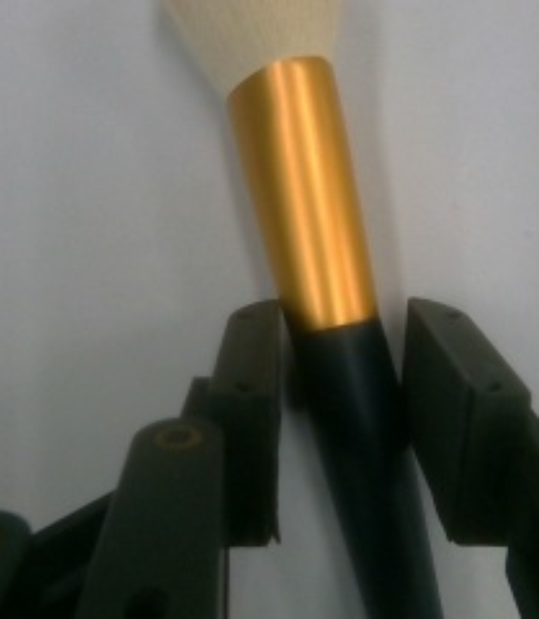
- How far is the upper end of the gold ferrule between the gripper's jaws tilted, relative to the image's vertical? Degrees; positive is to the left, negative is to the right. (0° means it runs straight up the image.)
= 12
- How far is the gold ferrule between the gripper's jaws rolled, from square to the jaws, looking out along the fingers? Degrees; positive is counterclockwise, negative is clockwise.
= 13
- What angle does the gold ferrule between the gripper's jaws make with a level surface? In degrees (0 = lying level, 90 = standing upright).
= 7°.
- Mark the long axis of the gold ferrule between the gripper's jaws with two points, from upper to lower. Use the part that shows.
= (277, 61) and (332, 327)
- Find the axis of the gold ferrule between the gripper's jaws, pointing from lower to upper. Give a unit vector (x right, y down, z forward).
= [-0.21, -0.98, -0.07]
